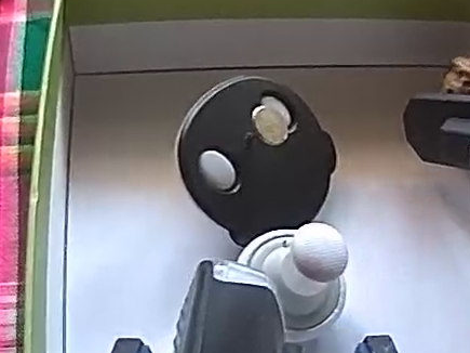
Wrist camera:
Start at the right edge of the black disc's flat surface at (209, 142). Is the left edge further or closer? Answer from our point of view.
Closer.
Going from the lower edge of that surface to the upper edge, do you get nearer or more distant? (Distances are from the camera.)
More distant.
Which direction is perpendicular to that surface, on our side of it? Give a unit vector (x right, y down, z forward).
[0.41, -0.37, -0.83]
